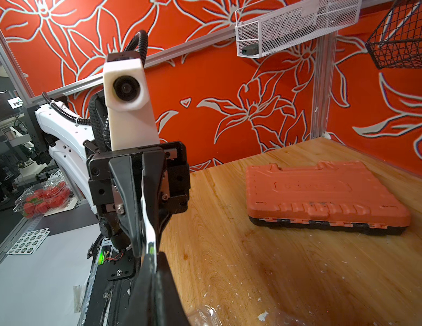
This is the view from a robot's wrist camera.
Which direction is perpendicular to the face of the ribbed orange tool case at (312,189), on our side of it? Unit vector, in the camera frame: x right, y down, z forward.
x=-0.14, y=-0.85, z=-0.50

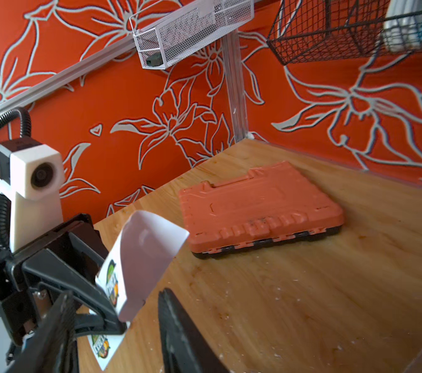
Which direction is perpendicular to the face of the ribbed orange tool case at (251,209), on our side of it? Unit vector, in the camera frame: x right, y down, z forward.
x=-0.16, y=-0.79, z=-0.60

